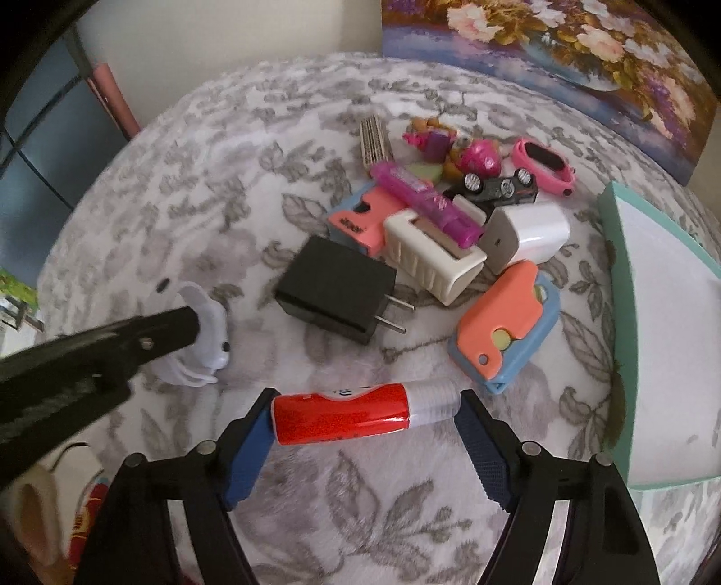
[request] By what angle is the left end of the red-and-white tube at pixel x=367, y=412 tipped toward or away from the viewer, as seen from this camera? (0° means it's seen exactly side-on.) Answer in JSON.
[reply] {"direction": "toward", "degrees": 9}
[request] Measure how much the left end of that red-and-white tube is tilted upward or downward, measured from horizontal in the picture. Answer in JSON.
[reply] {"direction": "down", "degrees": 8}
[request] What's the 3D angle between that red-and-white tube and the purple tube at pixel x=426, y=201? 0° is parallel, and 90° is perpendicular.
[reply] 65°
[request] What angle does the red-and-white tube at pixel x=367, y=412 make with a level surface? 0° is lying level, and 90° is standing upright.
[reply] 13°
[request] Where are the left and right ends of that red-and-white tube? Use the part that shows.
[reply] x=272, y=422 and x=460, y=395
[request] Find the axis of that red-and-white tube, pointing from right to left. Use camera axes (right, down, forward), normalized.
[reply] [-0.98, 0.08, -0.17]
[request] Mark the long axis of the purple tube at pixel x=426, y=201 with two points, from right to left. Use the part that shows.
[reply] x=476, y=243 and x=373, y=164
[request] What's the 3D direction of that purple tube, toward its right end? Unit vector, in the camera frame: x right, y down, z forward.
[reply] [0.56, 0.68, -0.47]
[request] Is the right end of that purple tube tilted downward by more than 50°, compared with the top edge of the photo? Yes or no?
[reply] no
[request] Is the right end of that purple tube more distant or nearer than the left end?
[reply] nearer
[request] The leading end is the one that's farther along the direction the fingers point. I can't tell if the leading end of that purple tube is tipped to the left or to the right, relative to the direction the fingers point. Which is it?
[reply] left
